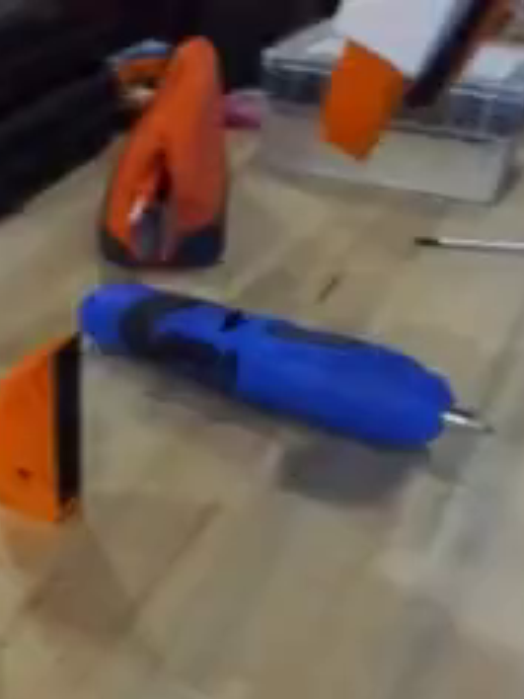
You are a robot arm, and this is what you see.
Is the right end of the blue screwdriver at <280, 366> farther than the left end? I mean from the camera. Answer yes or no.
no
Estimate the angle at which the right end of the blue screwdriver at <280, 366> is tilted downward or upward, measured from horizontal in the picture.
18 degrees downward
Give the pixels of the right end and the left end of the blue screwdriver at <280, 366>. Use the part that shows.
<486, 432> and <82, 303>
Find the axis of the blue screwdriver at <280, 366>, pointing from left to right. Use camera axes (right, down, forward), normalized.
x=0.86, y=0.28, z=-0.42
